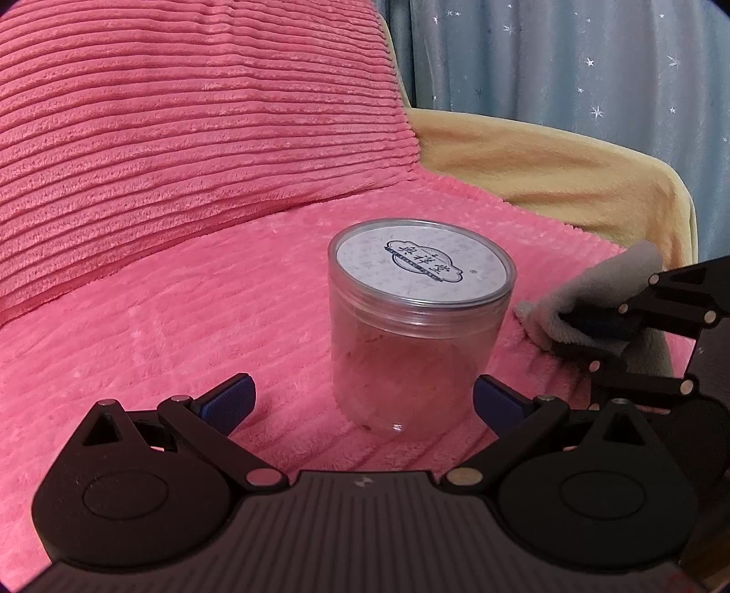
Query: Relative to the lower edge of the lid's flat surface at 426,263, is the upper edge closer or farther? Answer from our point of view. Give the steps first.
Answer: Normal (right, down, forward): x=0.05, y=-0.77, z=-0.63
Result: Farther
